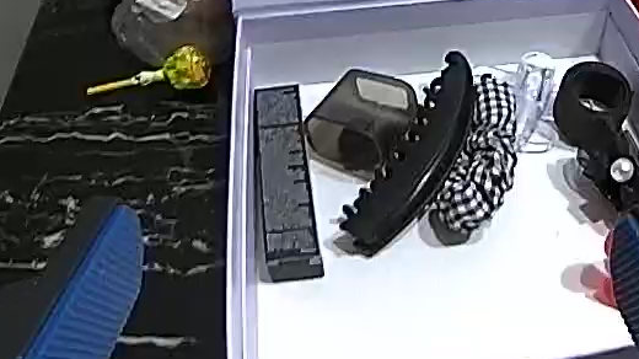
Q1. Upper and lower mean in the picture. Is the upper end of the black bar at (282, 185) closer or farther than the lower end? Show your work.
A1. Ends: upper (277, 87); lower (289, 282)
Axis, lower to upper (right, down, forward): x=-0.08, y=-0.77, z=0.64
Result: farther

